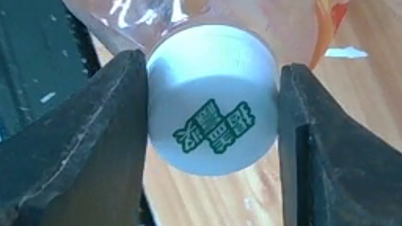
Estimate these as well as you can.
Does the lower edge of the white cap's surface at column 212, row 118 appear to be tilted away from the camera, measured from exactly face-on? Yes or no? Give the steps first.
Normal (right, down, forward): [0.03, 0.50, -0.86]
Result: yes
